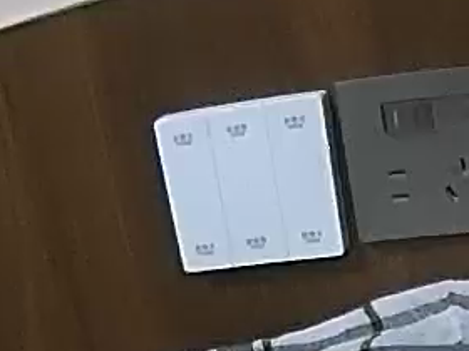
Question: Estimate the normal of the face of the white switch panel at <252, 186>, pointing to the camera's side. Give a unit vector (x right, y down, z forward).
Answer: [-0.31, 0.25, -0.92]

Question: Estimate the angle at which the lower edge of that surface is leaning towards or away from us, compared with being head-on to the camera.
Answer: 16 degrees away from us.

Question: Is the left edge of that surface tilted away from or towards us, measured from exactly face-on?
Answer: Away from us.

